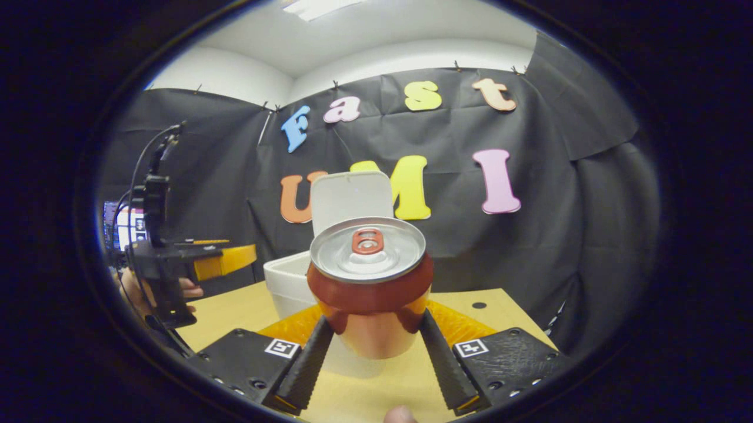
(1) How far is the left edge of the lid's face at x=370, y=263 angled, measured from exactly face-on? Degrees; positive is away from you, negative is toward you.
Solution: 6
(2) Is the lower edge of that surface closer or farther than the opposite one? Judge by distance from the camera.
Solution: Closer
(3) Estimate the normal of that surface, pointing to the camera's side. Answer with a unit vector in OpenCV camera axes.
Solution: [-0.06, -0.83, -0.56]
